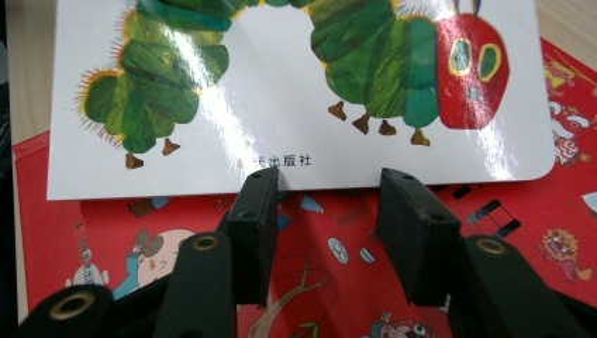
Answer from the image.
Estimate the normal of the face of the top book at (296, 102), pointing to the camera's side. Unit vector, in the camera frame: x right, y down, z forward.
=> [-0.03, -0.08, -1.00]
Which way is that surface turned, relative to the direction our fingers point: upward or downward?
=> Upward.
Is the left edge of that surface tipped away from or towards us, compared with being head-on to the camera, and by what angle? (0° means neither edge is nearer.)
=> 2 degrees away from us.
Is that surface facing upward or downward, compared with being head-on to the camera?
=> Upward.
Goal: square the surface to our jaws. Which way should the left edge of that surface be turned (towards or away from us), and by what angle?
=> Turn it 2 degrees towards us.
